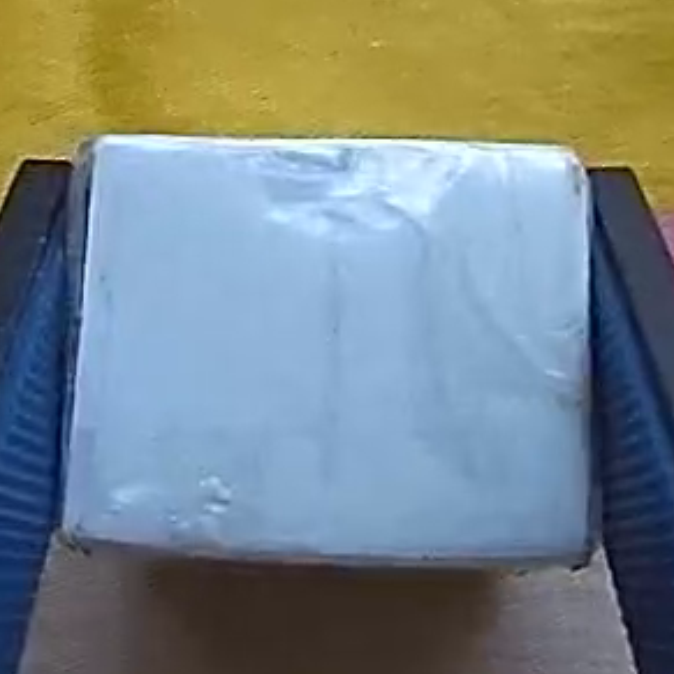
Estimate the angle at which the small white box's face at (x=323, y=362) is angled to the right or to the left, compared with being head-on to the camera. 1 degree left
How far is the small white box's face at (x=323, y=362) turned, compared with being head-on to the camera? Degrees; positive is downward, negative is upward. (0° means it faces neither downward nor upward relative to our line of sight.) -7
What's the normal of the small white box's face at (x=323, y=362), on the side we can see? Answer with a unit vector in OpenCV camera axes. [-0.01, -0.15, -0.99]
